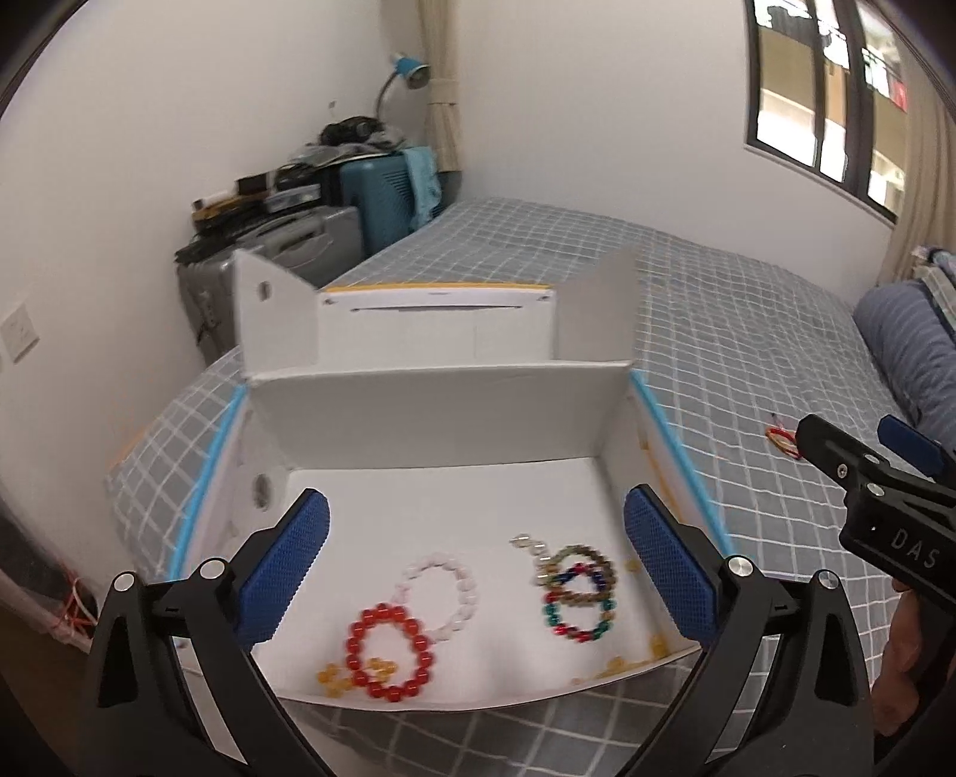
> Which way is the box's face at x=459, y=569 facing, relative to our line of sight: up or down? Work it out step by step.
Normal (right, down, forward): x=0.03, y=-0.75, z=-0.66
Result: Up.
